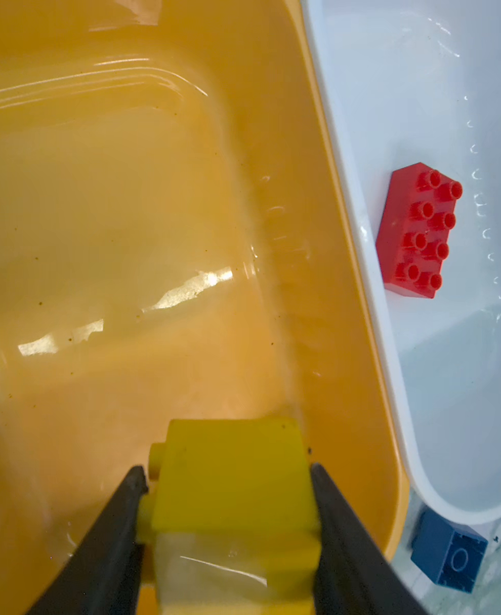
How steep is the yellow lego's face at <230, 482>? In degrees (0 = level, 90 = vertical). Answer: 70 degrees
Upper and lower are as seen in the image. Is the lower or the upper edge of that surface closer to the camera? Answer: the lower edge
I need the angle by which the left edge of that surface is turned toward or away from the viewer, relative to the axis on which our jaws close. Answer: toward the viewer by 2 degrees
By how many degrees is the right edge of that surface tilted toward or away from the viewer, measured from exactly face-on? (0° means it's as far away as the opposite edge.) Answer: away from the viewer by 4 degrees
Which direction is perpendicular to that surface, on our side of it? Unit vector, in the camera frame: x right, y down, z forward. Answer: [0.07, -0.89, -0.44]
